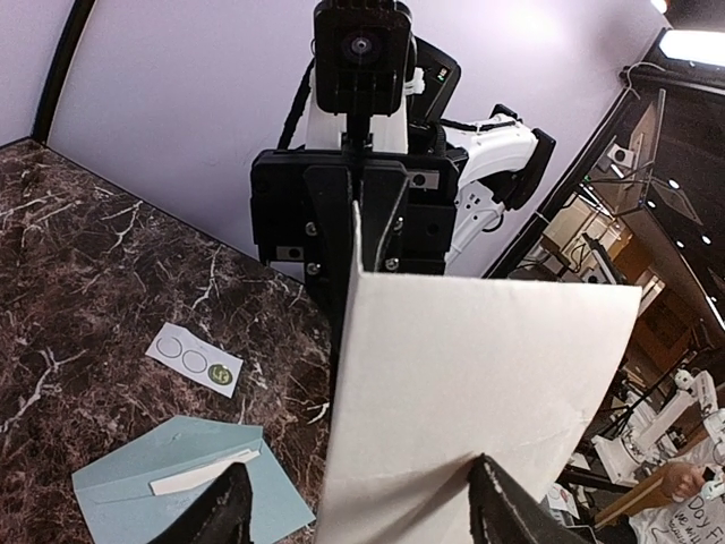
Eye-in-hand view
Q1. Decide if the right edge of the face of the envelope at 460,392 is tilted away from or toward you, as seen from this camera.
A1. Away from me.

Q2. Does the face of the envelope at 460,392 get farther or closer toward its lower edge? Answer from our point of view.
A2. Farther.

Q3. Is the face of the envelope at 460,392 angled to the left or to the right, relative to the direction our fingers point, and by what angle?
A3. 10 degrees to the right.

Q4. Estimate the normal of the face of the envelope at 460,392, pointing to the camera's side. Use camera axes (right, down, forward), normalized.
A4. [0.18, 0.28, -0.94]

